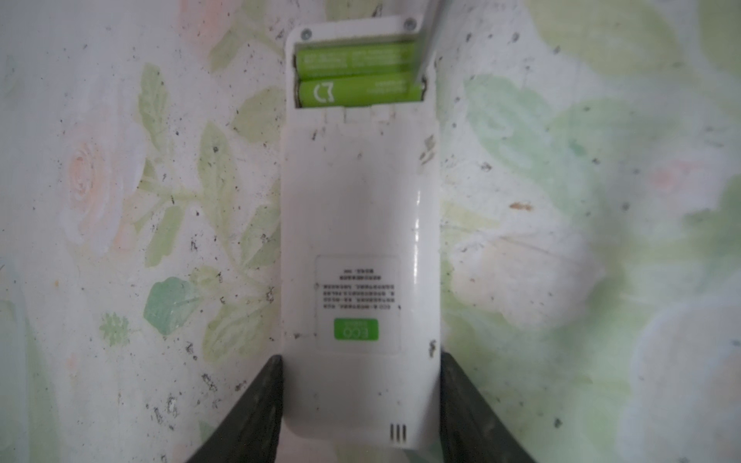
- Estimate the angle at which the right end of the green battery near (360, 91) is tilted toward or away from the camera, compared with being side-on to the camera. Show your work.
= Ends: right (422, 85); left (298, 97)
Axis, left to right (right, down, forward): x=1.00, y=-0.03, z=-0.09
Result: toward the camera by 6 deg
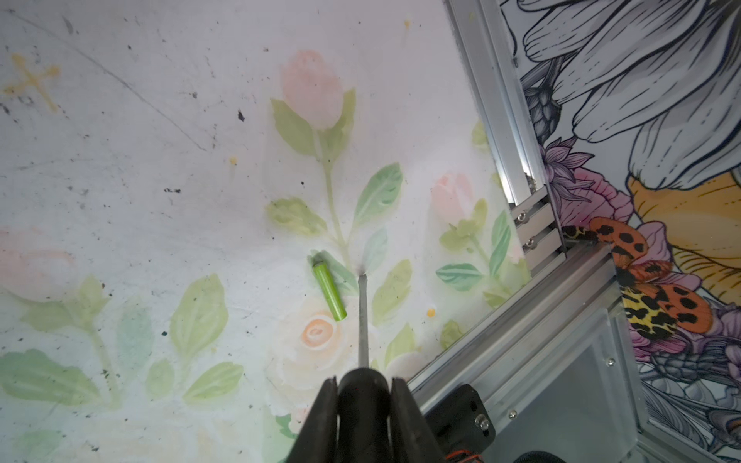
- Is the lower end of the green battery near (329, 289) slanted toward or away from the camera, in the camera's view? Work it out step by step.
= Ends: lower (342, 319); upper (316, 260)
Axis, upper to lower (right, down, forward): x=0.38, y=0.92, z=0.14
Result: away from the camera
